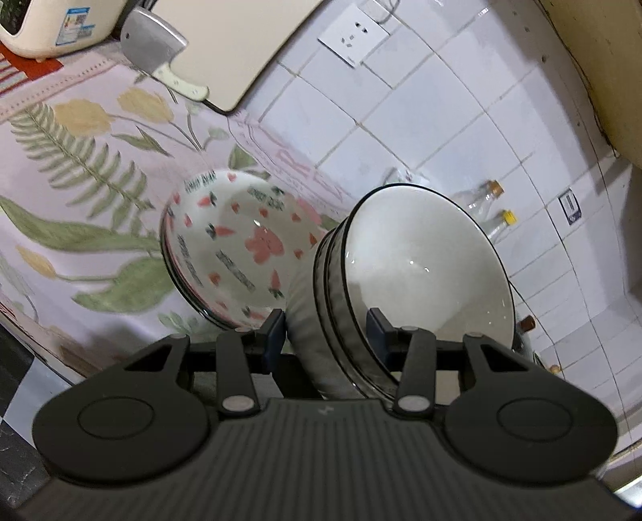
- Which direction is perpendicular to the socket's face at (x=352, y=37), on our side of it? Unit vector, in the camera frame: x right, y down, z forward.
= [-0.08, 0.69, -0.72]
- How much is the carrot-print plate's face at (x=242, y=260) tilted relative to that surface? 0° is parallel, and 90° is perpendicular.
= 89°
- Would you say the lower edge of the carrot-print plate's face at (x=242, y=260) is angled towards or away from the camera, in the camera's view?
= Towards
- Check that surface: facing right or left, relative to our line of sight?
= Right
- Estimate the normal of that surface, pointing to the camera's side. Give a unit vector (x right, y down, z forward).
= [0.63, -0.51, -0.59]
